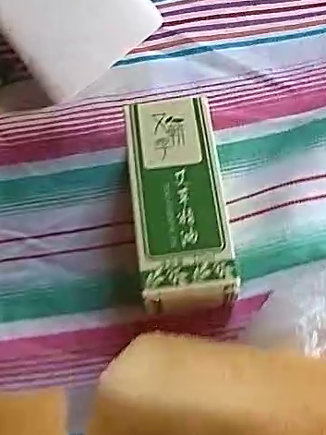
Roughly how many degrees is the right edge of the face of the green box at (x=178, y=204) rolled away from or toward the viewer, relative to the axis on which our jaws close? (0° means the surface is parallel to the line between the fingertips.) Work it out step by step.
Normal (right, down, forward): [-0.03, -0.34, -0.94]
Line between the fingertips: [1.00, 0.00, -0.01]
Result: 2 degrees toward the viewer
